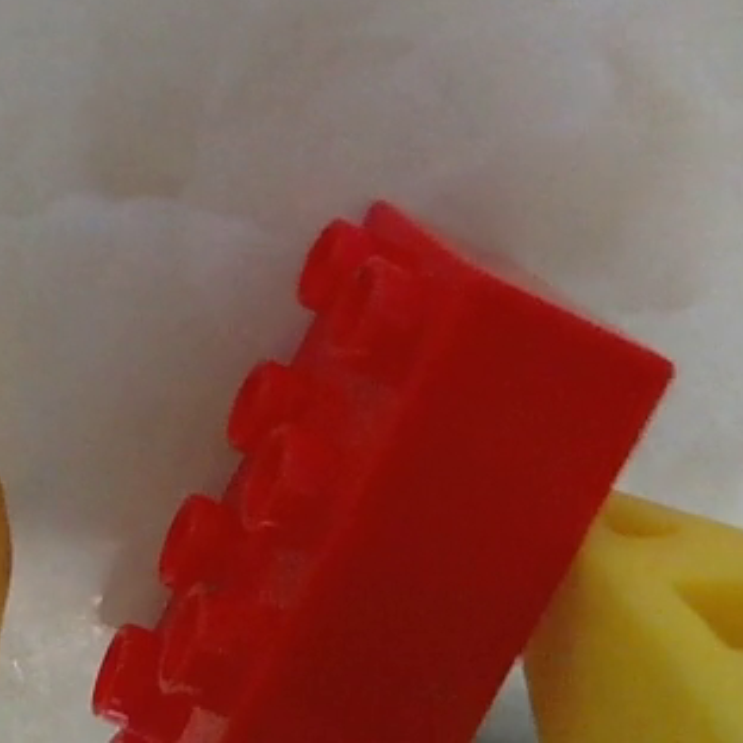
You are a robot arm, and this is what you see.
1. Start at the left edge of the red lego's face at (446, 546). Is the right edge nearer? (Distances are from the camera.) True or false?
false
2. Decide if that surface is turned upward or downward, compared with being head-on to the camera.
downward
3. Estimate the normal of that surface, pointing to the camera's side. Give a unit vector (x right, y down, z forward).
x=0.18, y=0.35, z=-0.92
